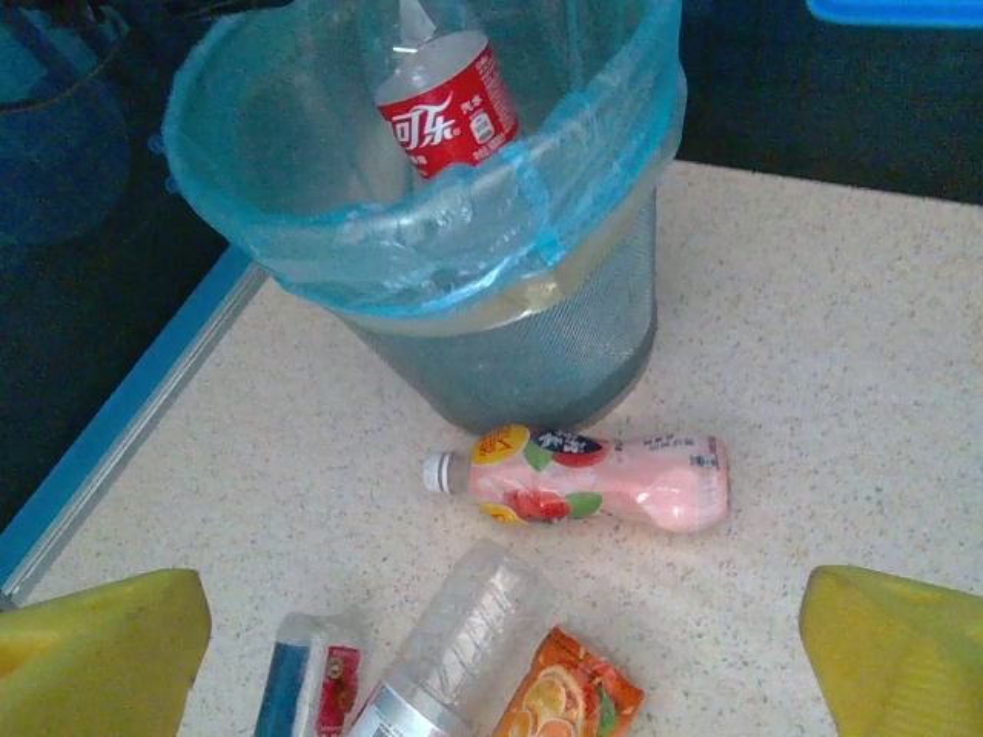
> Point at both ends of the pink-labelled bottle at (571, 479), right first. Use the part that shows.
(728, 487) and (424, 471)
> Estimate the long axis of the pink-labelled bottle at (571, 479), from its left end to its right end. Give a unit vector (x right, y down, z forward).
x=0.96, y=0.00, z=-0.28
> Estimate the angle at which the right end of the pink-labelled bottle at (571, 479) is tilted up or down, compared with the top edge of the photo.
3° down
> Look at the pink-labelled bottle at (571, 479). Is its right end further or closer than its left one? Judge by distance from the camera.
closer
